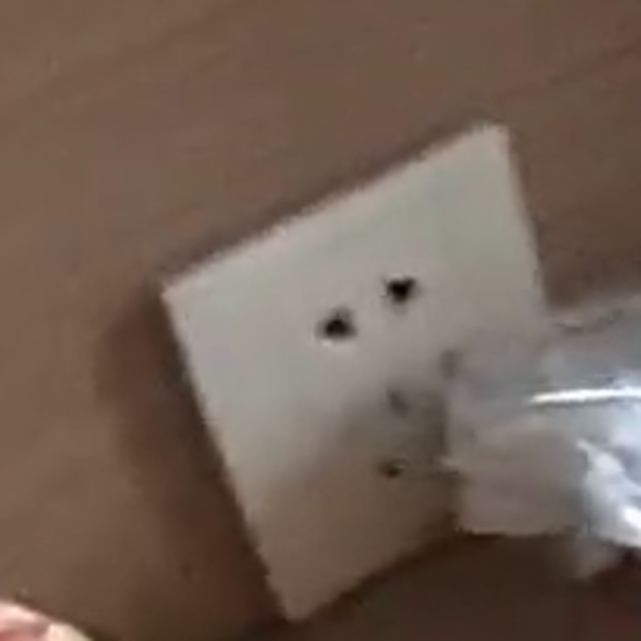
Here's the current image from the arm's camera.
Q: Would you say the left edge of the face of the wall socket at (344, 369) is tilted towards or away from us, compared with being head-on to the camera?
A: towards us
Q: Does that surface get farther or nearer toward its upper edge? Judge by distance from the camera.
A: nearer
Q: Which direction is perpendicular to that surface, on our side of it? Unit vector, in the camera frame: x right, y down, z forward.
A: (0.32, 0.26, -0.91)
